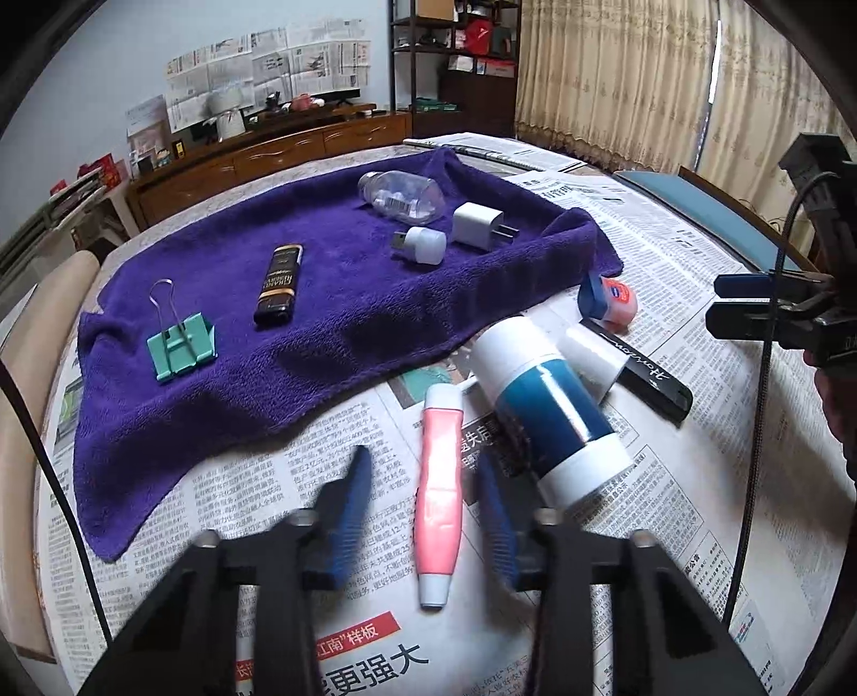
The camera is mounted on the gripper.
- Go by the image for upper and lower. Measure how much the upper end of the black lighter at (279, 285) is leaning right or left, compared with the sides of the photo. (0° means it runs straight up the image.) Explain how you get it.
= Ends: upper (289, 241); lower (270, 330)
Result: right by 12 degrees
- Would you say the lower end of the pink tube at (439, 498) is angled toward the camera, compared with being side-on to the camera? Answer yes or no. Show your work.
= Ends: lower (431, 611); upper (445, 384)
Axis, upper to lower (right, down, forward): (-0.07, 0.75, -0.66)
Result: yes
